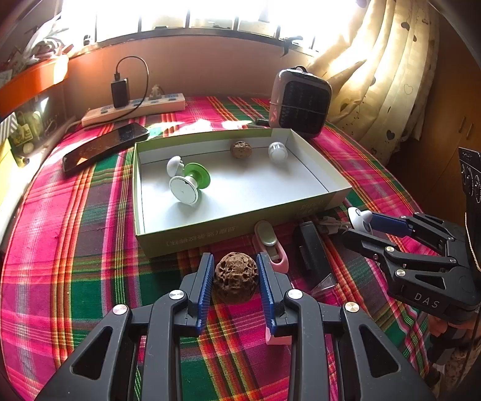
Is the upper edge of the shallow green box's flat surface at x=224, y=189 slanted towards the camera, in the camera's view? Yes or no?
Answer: No.
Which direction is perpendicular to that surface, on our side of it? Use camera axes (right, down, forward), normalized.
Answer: (0.15, -0.68, -0.72)
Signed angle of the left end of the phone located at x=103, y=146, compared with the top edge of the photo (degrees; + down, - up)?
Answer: 27
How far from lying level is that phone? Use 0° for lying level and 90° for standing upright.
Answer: 0°.
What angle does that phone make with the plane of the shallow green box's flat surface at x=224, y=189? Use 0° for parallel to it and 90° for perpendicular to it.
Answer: 0°.
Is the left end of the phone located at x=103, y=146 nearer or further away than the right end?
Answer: Nearer.
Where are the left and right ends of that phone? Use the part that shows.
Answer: x=62, y=170 and x=147, y=127
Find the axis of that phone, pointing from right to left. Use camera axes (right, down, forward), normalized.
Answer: (-0.64, 0.49, -0.60)
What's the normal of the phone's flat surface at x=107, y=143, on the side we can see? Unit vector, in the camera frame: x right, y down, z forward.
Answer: (0.14, -0.69, -0.71)
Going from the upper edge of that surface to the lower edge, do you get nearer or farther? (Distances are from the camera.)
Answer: Nearer.
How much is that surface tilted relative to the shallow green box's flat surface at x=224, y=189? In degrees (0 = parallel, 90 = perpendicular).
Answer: 1°.
